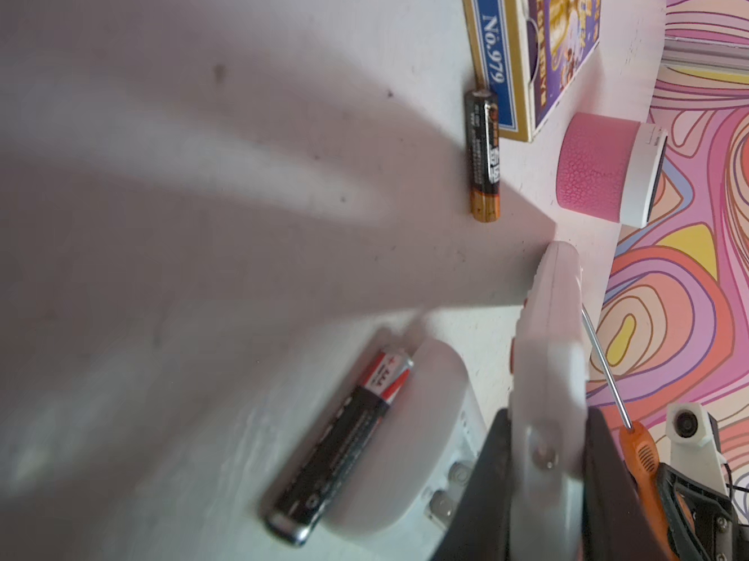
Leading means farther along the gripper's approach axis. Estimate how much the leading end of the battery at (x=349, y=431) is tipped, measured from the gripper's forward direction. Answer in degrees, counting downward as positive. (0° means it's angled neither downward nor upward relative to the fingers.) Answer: -21
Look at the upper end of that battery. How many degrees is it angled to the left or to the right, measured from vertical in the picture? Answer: Right by 33 deg.
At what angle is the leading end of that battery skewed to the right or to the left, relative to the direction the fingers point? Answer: Right by 25 deg.
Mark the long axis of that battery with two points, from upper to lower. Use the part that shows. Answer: (x=402, y=350) and (x=280, y=538)
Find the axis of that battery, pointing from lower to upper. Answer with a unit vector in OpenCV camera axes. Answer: (0.58, -0.75, 0.31)
